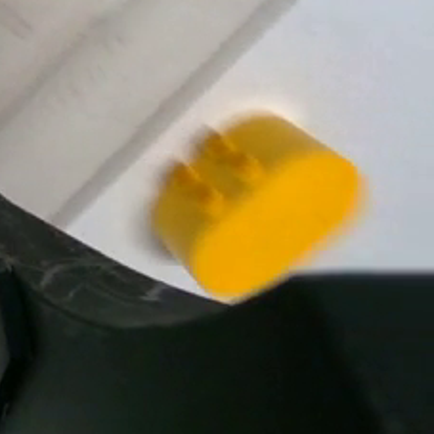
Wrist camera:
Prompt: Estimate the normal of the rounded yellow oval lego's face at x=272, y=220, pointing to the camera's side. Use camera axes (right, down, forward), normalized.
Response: [0.46, 0.50, -0.74]

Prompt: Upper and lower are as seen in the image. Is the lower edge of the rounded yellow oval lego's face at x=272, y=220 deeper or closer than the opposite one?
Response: Deeper.

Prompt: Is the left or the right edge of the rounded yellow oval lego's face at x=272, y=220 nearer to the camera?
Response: Left.

